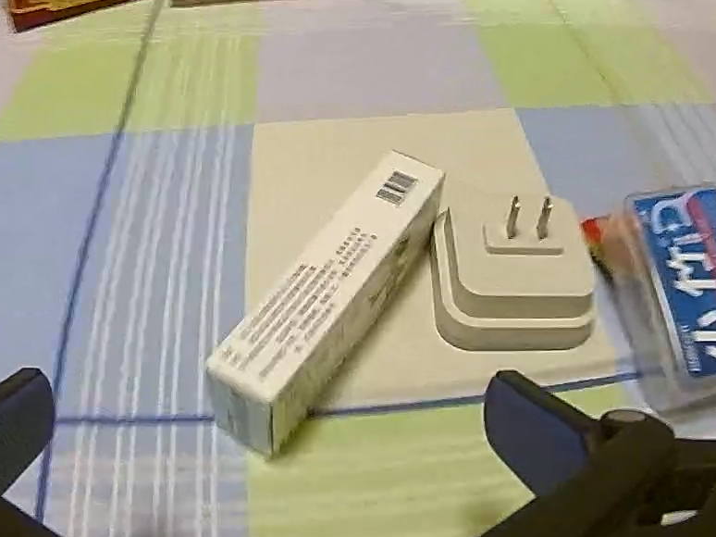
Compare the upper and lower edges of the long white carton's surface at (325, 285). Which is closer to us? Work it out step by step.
Normal (right, down, forward): [0.08, -0.65, -0.76]
Result: Lower.
